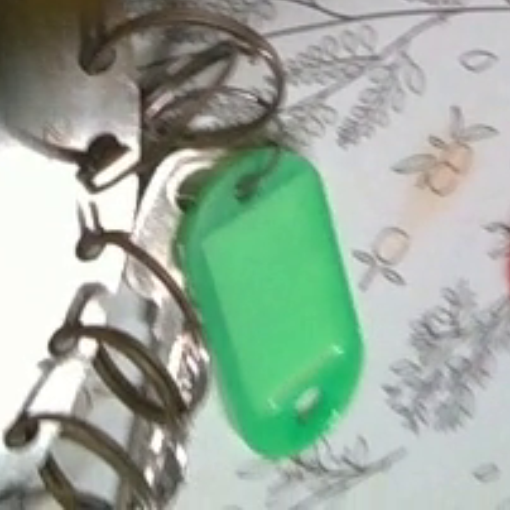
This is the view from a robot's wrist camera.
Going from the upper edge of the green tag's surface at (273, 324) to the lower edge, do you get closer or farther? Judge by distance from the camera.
farther
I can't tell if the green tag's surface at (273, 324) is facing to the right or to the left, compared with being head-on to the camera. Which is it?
right
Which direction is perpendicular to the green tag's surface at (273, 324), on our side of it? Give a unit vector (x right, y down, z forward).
x=0.52, y=0.44, z=-0.73
